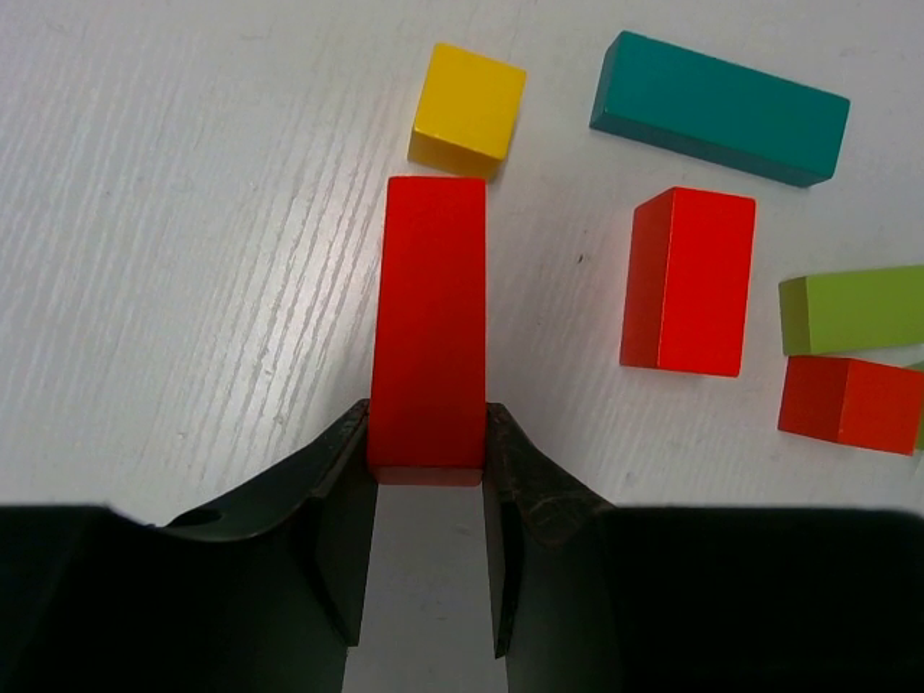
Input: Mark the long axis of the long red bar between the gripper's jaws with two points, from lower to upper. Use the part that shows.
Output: (x=427, y=484) and (x=434, y=176)
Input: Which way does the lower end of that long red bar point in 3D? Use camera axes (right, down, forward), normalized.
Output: x=-0.01, y=0.98, z=-0.19
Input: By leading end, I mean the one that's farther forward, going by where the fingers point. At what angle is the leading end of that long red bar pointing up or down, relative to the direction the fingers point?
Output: 29° up
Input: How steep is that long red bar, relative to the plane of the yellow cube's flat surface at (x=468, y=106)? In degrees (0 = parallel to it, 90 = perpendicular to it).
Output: 12°
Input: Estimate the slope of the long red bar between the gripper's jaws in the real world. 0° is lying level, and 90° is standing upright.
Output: 11°
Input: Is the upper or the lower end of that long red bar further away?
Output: The upper end
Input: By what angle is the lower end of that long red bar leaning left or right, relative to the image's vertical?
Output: 1° left
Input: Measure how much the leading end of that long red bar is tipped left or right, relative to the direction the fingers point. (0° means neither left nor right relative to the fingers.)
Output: 1° right
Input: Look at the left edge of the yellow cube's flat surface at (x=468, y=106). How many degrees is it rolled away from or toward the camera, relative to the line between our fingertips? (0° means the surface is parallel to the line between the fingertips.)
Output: 7° toward the camera
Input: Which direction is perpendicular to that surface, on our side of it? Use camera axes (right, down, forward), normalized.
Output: x=0.13, y=0.03, z=-0.99
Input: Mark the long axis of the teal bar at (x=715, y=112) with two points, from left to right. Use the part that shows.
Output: (x=599, y=72) and (x=844, y=155)
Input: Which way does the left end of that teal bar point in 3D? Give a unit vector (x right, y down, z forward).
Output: x=-0.96, y=-0.25, z=-0.14
